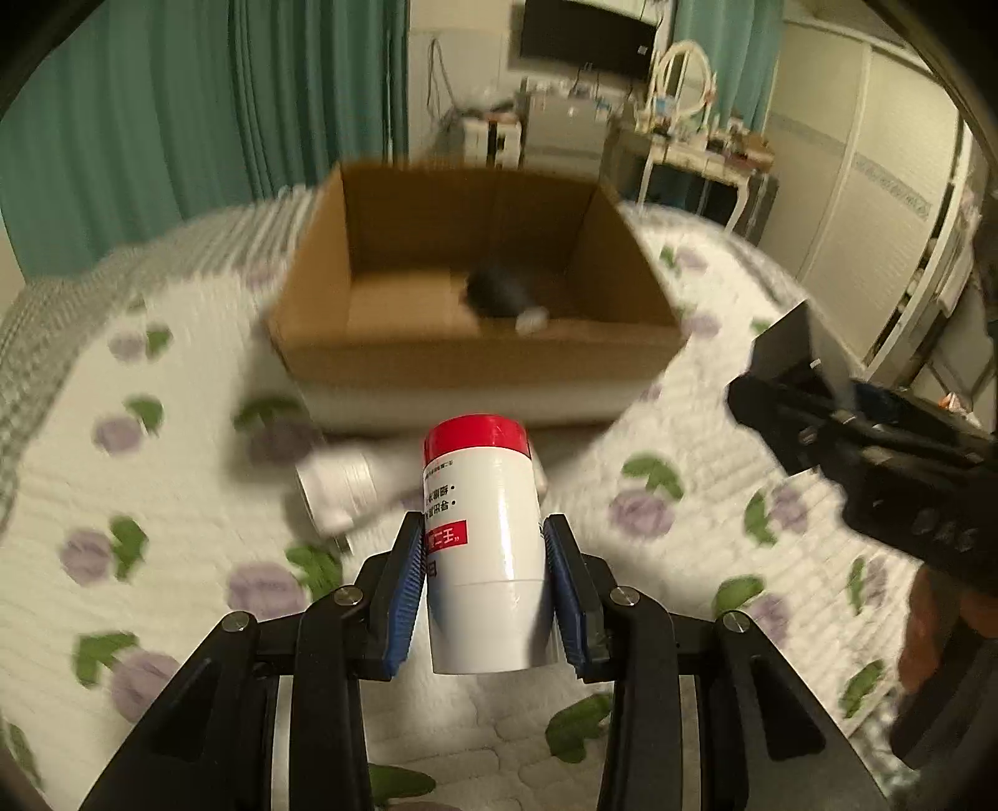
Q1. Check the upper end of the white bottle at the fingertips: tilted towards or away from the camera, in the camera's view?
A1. away

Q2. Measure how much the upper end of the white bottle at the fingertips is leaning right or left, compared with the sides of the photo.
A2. 2° left

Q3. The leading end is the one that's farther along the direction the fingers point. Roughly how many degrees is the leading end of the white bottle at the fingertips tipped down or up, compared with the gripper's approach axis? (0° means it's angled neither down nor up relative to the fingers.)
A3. 44° up

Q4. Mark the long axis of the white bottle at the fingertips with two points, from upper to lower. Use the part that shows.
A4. (478, 414) and (487, 673)

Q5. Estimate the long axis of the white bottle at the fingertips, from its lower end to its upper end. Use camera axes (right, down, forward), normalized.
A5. [-0.06, -0.83, 0.55]

